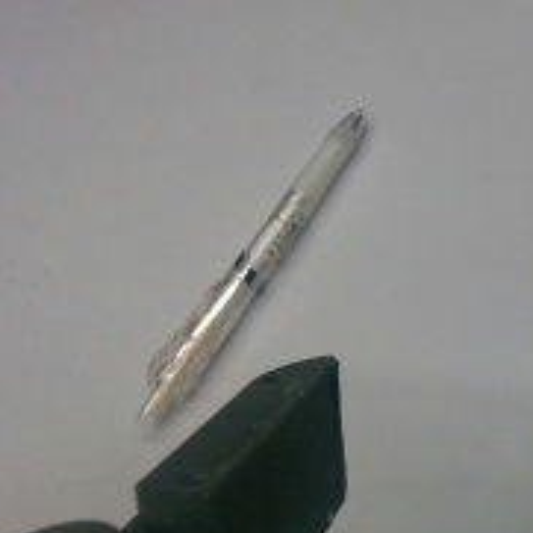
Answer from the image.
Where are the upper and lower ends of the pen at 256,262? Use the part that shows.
366,115 and 139,419
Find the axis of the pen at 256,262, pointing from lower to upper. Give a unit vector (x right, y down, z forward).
(0.52, -0.74, 0.42)
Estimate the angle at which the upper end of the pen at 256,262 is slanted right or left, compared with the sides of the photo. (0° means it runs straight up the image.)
37° right
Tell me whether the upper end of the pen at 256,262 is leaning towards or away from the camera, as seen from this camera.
Away
